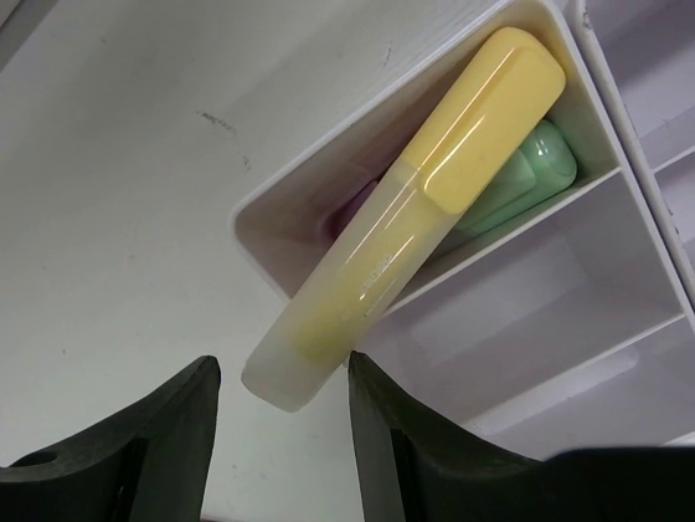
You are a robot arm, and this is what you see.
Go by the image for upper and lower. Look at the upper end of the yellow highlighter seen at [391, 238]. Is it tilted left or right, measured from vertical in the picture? Right
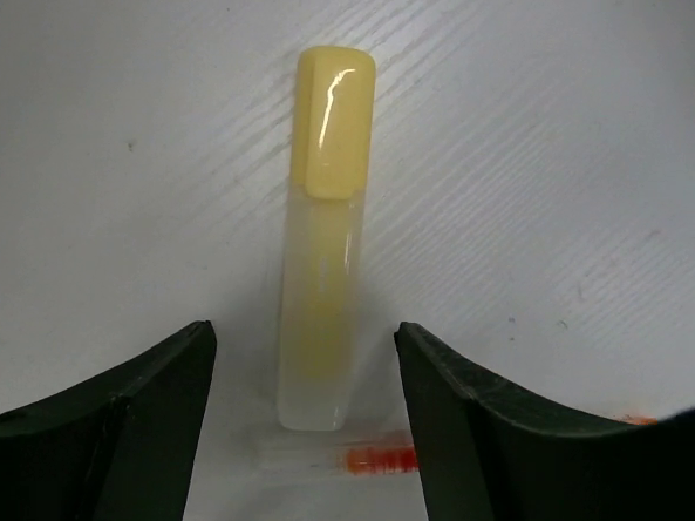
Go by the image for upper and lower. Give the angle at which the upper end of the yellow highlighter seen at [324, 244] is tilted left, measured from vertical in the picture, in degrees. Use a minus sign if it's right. -3
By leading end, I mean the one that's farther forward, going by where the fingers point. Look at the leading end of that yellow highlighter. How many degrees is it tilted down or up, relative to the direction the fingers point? Up by 51 degrees
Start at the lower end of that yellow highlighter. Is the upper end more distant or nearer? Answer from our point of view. Nearer
